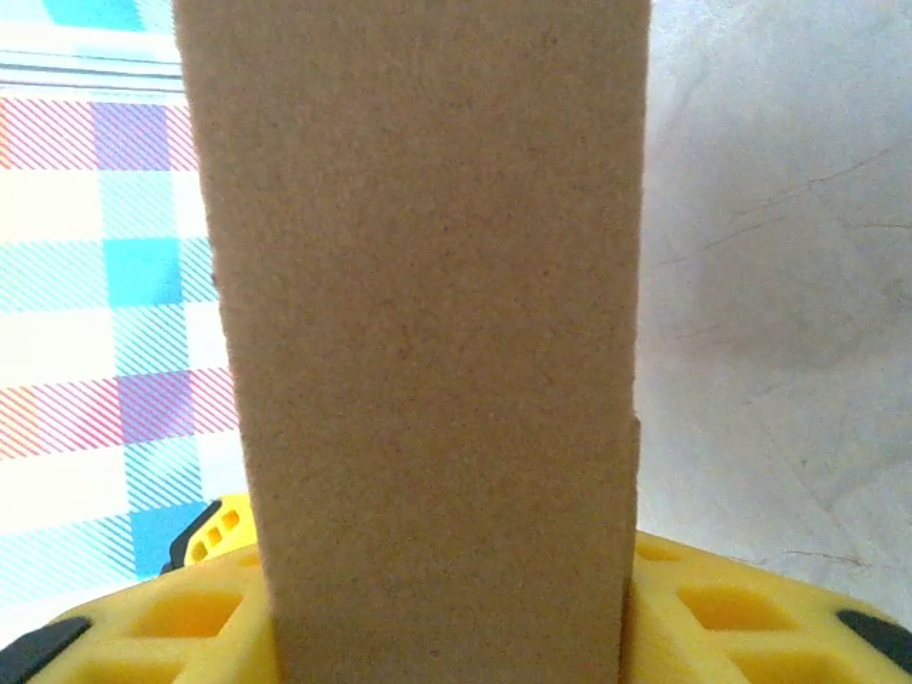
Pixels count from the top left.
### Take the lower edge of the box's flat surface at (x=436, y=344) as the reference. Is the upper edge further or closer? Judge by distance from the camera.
Closer.

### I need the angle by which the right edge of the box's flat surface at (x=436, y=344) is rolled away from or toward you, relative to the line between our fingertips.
Away by 1 degree.

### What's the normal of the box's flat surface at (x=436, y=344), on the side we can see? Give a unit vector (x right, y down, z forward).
x=0.02, y=0.26, z=-0.97

